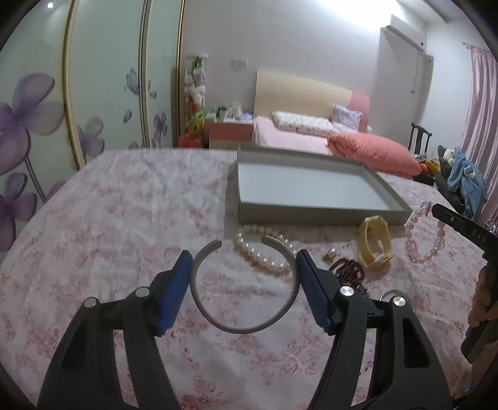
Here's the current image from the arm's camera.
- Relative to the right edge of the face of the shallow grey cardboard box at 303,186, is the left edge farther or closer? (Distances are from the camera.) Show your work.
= Normal (right, down, forward): [0.09, -0.78, -0.61]
Result: closer
